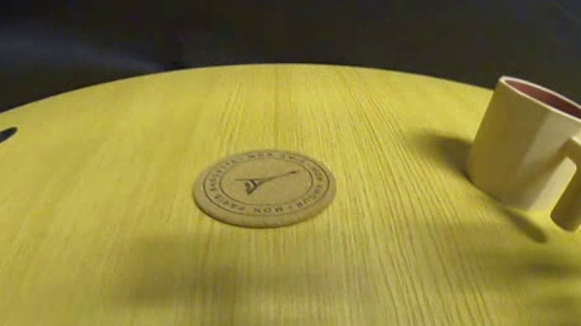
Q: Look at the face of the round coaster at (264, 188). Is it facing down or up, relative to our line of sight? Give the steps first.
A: Normal (right, down, forward): (0.04, -0.85, -0.53)
Result: Up
